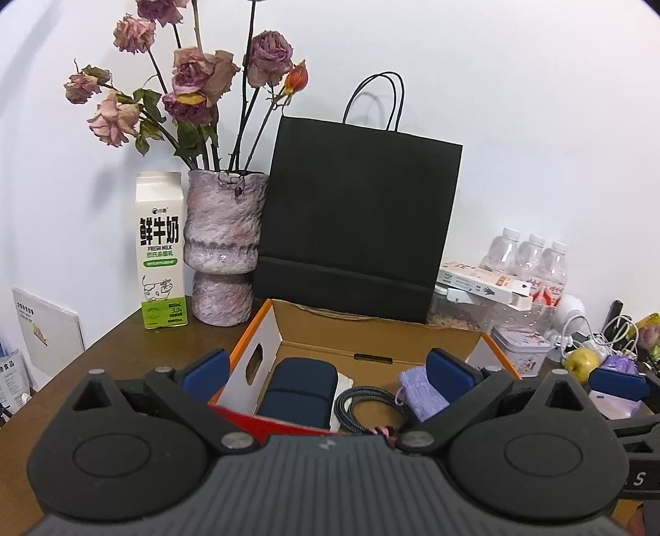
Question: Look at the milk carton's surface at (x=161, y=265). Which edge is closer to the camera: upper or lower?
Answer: the upper edge

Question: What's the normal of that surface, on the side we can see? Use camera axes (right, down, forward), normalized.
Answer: [0.55, 0.31, -0.78]

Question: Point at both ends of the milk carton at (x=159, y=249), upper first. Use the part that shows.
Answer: (x=159, y=171) and (x=166, y=326)

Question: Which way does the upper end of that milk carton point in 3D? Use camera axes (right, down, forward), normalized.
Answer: [0.10, -0.96, -0.27]

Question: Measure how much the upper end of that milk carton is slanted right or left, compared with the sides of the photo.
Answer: 2 degrees left

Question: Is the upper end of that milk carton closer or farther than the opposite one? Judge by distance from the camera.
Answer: closer

